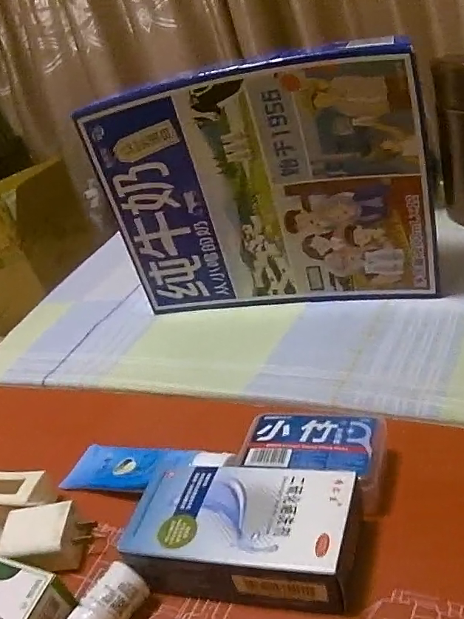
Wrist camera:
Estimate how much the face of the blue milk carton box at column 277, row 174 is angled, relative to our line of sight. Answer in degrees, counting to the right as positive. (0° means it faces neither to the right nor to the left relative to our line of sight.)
-12
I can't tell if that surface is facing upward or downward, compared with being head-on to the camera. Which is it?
Down
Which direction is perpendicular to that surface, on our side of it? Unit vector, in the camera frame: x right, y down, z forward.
[-0.26, 0.55, -0.80]
